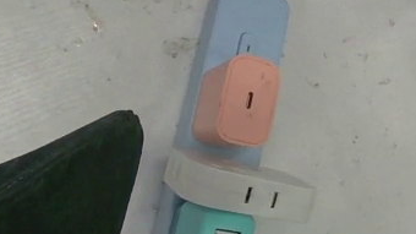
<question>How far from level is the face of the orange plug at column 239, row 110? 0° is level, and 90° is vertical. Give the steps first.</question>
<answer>Normal (right, down, forward): [0.30, -0.03, -0.95]
Up: [0.32, -0.06, -0.95]
Result: 2°</answer>
